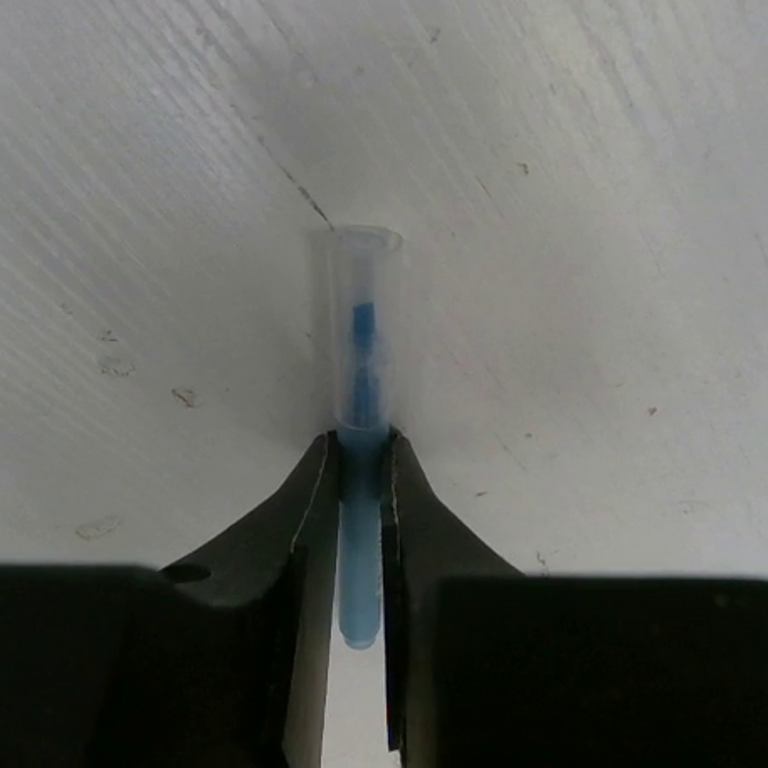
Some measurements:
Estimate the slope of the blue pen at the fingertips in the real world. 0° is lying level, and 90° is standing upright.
6 degrees.
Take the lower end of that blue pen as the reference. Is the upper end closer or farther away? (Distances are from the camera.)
Closer.
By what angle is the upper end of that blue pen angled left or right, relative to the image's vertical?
1 degree right.
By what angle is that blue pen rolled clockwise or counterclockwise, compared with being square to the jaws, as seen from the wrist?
2 degrees clockwise.
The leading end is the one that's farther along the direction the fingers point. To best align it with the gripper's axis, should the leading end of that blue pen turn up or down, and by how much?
Turn it 70 degrees down.
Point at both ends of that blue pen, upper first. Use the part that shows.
366,228 and 358,647
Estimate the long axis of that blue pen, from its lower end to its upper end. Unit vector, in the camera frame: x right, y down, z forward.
(0.03, -0.85, -0.52)
